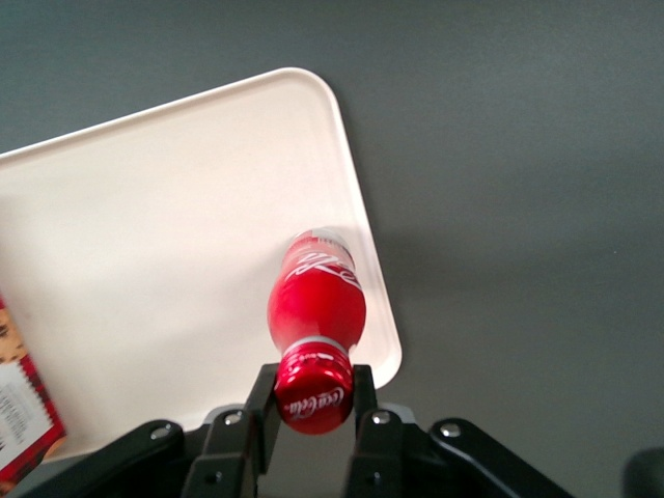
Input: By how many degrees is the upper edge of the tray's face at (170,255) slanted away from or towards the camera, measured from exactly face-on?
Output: 15° towards
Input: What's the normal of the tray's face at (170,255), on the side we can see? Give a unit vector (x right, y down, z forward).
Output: (-0.02, 0.22, -0.97)
